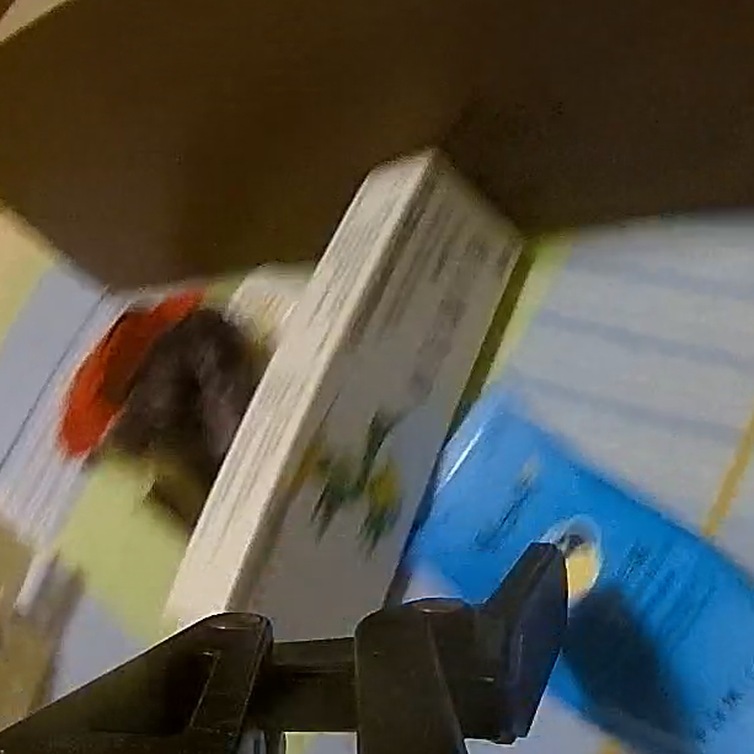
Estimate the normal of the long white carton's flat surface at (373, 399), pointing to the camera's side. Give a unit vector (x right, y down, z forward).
x=0.54, y=-0.04, z=-0.84
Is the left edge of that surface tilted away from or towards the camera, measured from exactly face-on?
Towards the camera
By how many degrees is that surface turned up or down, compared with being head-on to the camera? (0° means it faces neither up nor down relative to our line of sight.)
Up by 2 degrees
